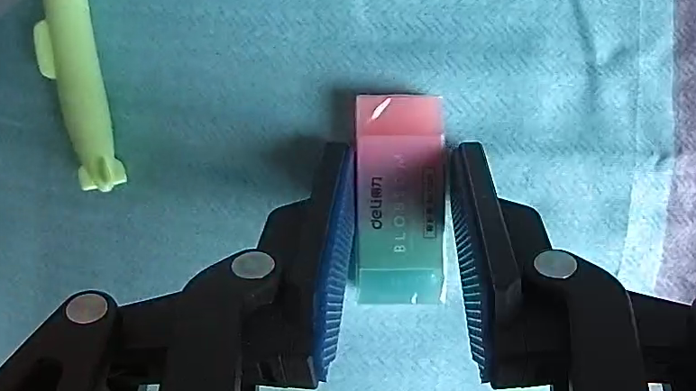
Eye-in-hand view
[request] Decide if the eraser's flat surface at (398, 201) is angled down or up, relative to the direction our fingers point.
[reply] up
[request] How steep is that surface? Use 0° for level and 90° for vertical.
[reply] 1°
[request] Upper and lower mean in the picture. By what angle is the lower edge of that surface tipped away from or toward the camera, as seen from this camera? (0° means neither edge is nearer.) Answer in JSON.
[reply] {"direction": "away", "degrees": 7}
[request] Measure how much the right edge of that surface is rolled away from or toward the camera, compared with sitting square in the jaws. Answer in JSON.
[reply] {"direction": "none", "degrees": 0}
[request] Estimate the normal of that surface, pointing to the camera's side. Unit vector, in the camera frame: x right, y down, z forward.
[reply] (-0.10, 0.11, -0.99)
